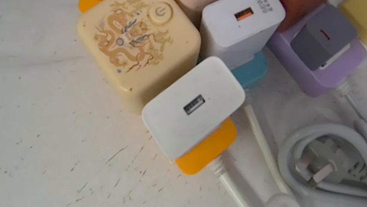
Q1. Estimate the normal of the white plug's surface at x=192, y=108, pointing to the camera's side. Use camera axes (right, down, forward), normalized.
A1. (0.02, -0.22, -0.98)

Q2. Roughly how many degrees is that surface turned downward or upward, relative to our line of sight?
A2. 12° upward

